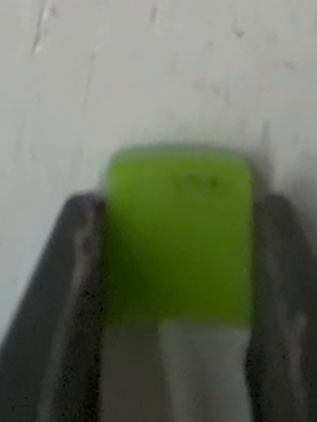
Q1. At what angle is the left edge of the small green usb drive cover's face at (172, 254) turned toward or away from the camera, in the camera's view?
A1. 2 deg away

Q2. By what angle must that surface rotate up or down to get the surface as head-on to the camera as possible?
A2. Turn it 18 deg up

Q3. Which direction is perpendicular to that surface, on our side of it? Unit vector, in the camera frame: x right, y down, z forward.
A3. [-0.04, 0.26, -0.96]

